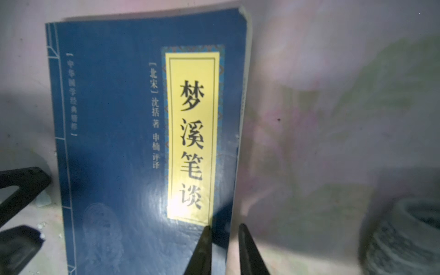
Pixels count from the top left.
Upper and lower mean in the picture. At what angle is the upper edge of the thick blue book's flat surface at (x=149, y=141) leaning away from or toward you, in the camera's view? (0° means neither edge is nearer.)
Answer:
Toward me by 12 degrees.
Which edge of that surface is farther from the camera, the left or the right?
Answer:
The left edge.
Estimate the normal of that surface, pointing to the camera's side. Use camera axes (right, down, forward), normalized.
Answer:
[-0.23, 0.15, -0.96]
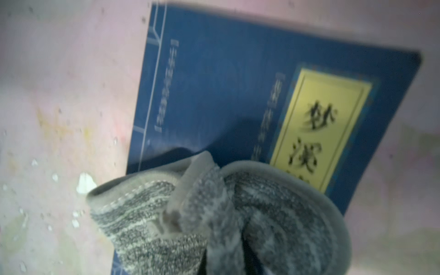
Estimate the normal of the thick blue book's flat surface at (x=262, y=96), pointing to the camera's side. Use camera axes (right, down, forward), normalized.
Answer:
[-0.16, 0.05, -0.99]
